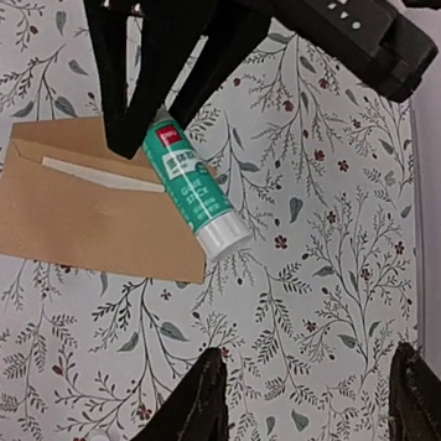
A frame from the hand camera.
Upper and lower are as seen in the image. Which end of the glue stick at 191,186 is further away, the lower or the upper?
Upper
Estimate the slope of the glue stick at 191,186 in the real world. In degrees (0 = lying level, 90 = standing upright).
21 degrees
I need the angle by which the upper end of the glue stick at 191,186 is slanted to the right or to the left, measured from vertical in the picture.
Left by 32 degrees
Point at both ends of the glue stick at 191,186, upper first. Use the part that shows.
150,119 and 234,252
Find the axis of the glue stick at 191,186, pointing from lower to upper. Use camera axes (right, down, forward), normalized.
x=-0.53, y=-0.80, z=0.28
